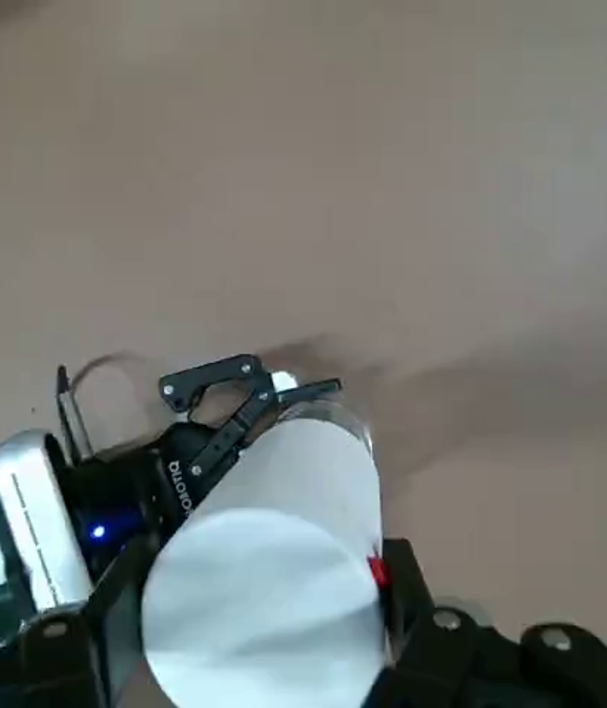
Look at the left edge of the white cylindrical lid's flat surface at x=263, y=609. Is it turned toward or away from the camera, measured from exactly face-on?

Away

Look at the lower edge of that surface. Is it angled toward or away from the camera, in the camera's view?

Away

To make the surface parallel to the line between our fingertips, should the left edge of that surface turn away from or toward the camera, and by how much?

Turn it 5 degrees toward the camera

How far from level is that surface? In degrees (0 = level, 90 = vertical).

6 degrees

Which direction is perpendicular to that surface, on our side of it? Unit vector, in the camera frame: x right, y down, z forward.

[-0.09, 0.10, -0.99]

